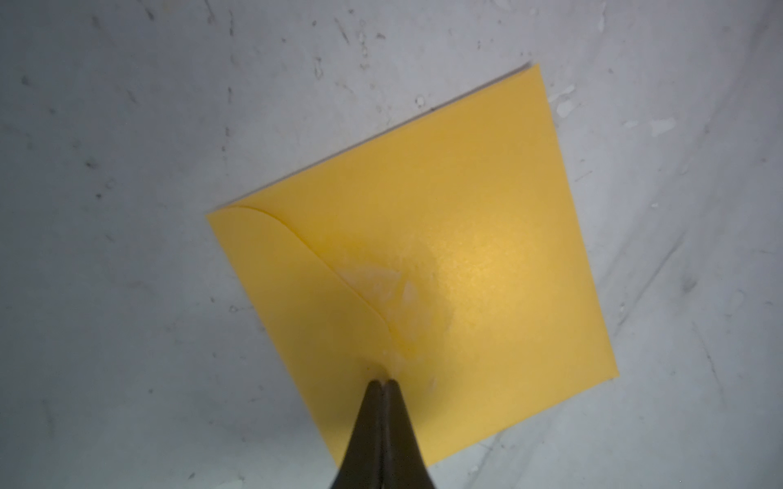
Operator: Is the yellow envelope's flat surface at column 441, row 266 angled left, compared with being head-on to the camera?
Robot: No
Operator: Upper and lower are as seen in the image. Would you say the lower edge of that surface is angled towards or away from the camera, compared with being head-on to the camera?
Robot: Away
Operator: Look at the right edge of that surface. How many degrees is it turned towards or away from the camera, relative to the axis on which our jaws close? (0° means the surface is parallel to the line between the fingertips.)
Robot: Away by 5°
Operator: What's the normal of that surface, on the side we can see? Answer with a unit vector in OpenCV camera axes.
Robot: [0.11, 0.17, -0.98]
